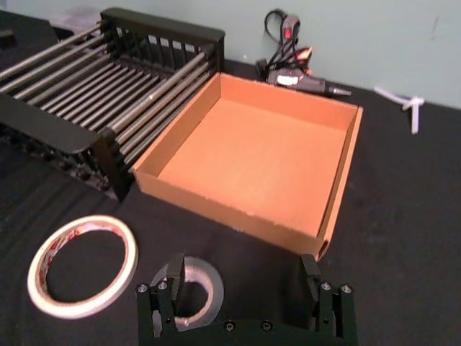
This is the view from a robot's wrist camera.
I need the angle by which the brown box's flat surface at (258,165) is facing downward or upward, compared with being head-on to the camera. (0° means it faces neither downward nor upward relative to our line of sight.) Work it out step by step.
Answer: Normal (right, down, forward): x=-0.02, y=-0.66, z=-0.75
Result: 43° upward
